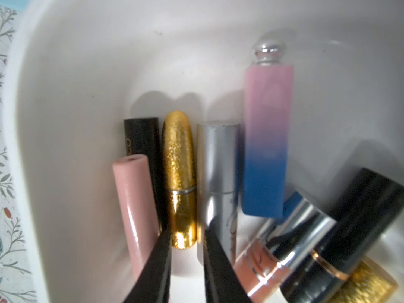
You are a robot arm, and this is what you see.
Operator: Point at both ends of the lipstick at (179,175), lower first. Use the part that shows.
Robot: (184,248) and (175,110)
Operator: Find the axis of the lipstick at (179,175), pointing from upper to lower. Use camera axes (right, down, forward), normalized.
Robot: x=0.05, y=0.98, z=0.17
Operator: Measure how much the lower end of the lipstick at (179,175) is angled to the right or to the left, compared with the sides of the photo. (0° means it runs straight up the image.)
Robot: 4° to the right.
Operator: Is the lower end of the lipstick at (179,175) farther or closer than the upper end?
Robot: Farther.
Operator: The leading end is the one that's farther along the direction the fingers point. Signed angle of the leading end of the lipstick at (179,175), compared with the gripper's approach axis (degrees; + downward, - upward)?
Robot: -69
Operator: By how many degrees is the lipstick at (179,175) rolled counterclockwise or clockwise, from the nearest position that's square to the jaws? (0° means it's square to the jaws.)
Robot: 4° counterclockwise.
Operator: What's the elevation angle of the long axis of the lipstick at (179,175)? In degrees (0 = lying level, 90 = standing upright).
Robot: 3°.
